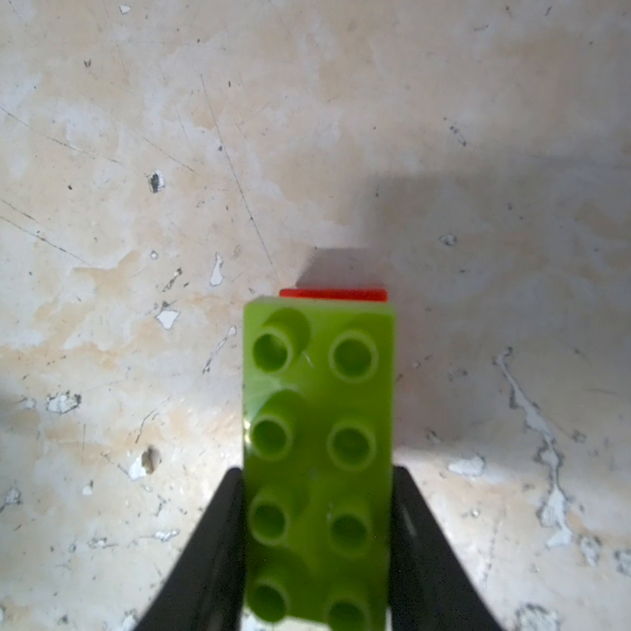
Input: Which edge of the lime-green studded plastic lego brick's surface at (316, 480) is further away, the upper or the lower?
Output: Lower
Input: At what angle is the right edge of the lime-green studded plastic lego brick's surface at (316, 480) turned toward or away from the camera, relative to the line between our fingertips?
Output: Toward by 7°
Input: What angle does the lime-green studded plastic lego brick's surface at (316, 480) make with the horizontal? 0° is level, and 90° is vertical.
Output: 4°
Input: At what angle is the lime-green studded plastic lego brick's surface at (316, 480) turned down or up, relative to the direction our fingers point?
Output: Up by 24°
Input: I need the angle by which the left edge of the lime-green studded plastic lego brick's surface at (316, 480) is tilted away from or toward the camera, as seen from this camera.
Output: Away by 7°
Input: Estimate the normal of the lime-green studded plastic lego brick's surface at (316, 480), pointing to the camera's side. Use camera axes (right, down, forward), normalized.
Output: (-0.11, 0.17, -0.98)
